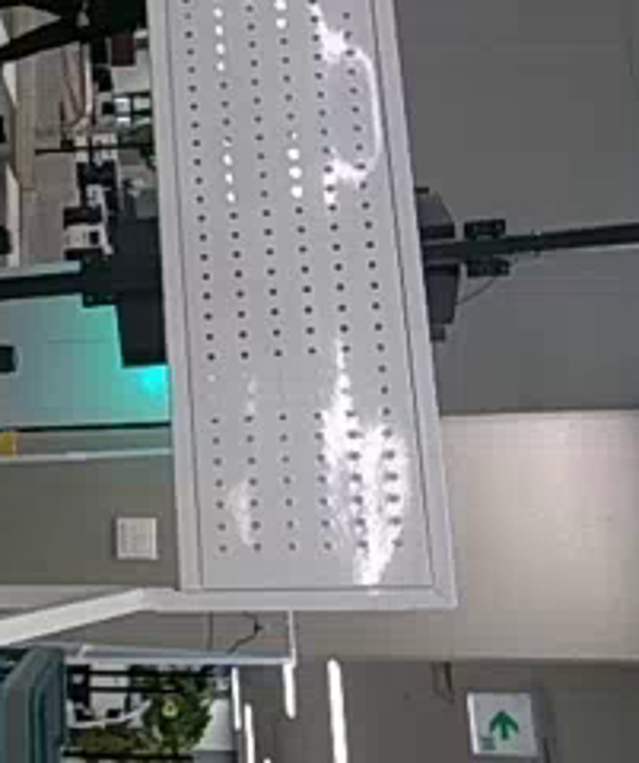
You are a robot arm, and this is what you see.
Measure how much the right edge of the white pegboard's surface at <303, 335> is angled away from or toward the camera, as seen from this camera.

13° away from the camera

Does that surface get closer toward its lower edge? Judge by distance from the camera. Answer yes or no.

Yes

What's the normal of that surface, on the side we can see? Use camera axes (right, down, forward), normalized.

x=0.24, y=-0.15, z=-0.96

